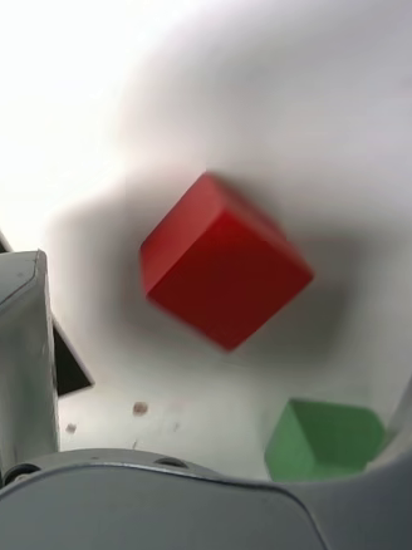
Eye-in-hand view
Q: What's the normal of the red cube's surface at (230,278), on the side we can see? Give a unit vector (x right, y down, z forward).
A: (0.16, 0.44, -0.88)
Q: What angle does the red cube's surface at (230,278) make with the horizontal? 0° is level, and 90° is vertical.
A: 2°
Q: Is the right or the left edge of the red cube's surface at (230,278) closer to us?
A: The left edge
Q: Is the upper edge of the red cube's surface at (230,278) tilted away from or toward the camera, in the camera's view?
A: Toward the camera
